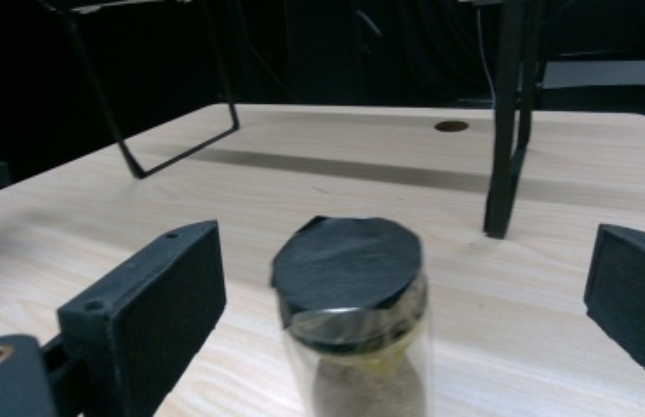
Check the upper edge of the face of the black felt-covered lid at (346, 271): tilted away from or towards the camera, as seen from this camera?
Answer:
away
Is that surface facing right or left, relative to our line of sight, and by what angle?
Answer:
11° left
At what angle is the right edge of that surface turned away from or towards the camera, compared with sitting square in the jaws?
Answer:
6° towards
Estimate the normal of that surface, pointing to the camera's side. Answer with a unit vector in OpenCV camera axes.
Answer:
[-0.16, -0.84, -0.51]
